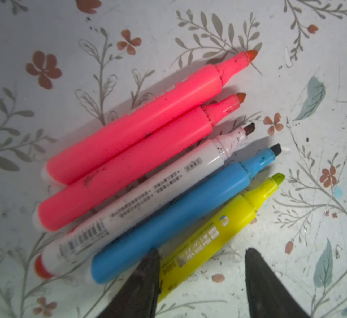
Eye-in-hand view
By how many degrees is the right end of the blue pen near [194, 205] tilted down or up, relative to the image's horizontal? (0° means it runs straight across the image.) 34 deg up.
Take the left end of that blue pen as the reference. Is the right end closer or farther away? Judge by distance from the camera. Closer.
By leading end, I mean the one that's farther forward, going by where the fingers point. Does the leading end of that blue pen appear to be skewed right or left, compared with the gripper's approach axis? Right.
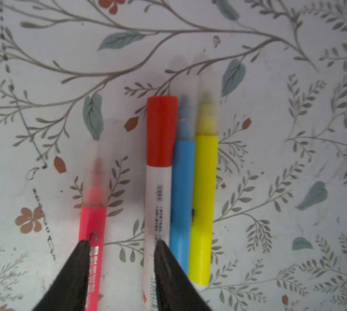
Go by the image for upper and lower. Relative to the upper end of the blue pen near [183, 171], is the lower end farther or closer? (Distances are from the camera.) Farther.
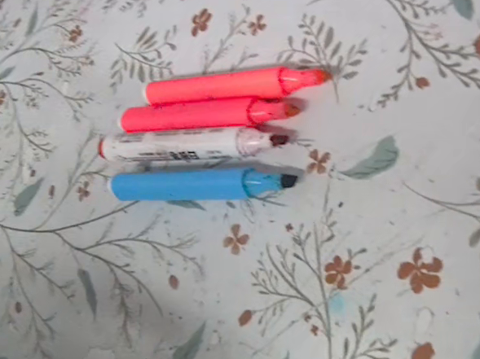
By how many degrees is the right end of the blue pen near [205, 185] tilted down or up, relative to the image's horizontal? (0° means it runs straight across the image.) 2 deg up.
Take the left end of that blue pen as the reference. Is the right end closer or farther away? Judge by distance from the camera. Closer.
